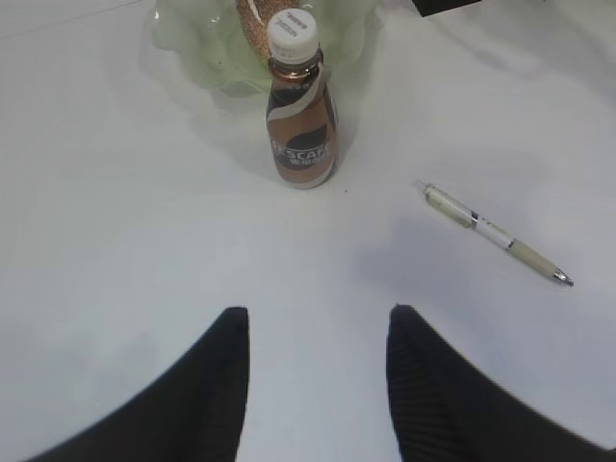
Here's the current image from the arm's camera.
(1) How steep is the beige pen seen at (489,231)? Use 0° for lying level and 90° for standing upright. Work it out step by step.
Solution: Ends: left (415,183); right (572,285)
Axis, right to left (right, down, forward): (-0.76, -0.58, 0.31)
Up: (-0.06, -0.39, -0.92)
Result: 1°
